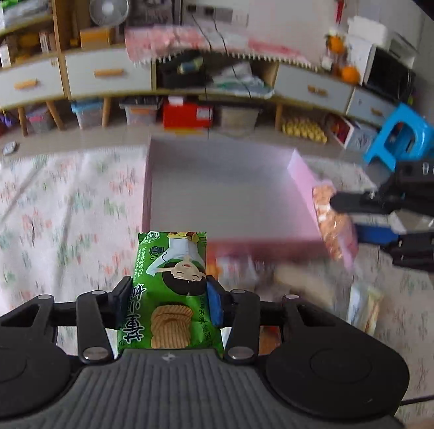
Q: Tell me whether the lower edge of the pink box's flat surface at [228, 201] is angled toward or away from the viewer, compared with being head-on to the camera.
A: Toward.
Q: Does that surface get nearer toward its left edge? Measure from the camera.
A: Yes.
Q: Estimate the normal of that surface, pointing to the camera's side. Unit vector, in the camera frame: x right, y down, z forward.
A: [0.20, -0.65, -0.73]
